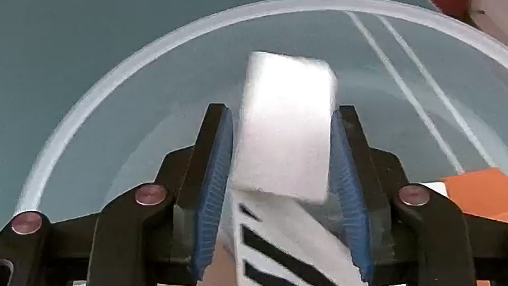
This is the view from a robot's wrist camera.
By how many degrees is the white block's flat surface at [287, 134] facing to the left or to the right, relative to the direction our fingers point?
1° right.
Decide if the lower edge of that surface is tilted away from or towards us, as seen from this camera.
Towards.
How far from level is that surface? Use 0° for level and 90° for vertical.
22°.
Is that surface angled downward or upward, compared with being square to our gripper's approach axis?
Up.
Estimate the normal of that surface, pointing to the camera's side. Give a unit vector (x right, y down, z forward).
[-0.04, -0.13, -0.99]
